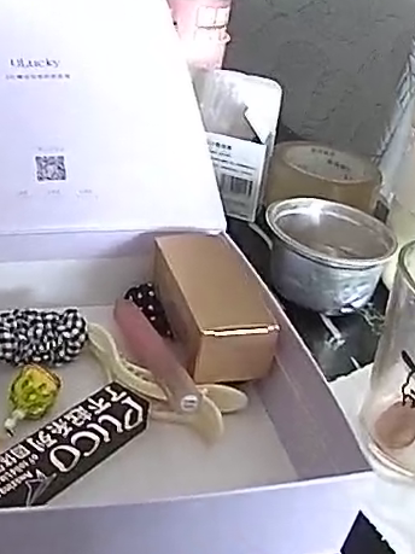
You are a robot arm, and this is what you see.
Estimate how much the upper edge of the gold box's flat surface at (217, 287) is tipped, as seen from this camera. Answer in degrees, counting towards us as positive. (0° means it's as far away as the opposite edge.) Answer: -58
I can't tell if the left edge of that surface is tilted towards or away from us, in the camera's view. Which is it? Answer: Towards us.
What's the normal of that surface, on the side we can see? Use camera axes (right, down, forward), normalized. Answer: x=0.14, y=-0.85, z=-0.51
